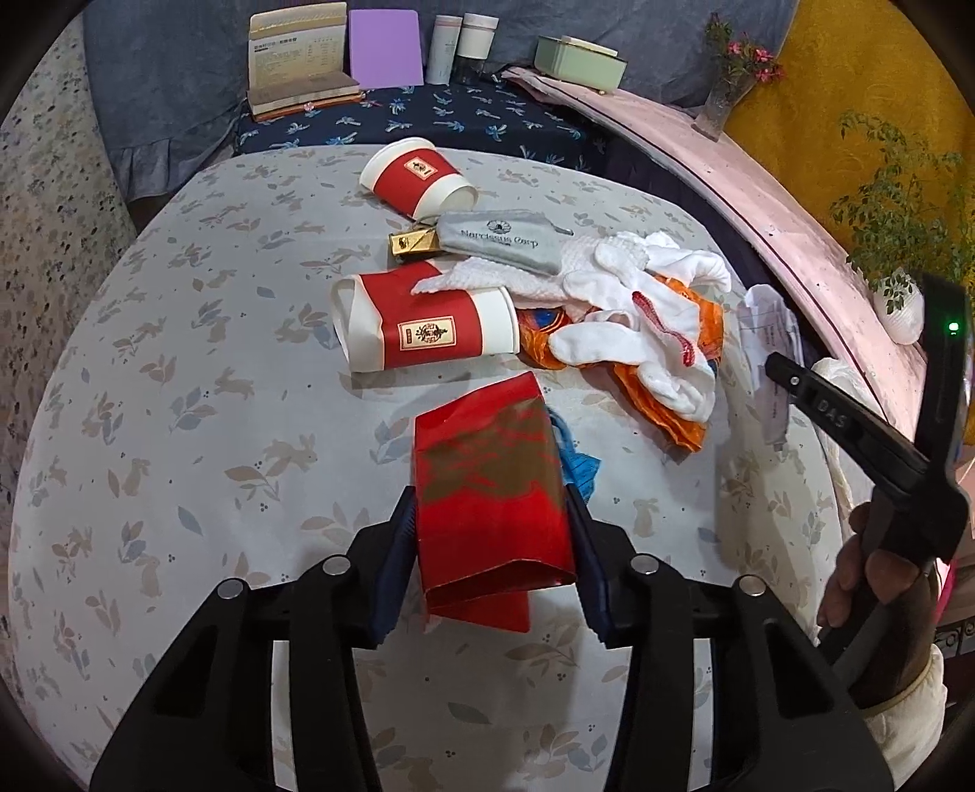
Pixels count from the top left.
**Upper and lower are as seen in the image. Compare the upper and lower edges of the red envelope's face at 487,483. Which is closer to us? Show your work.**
Normal (right, down, forward): [-0.27, -0.76, -0.59]
Result: lower

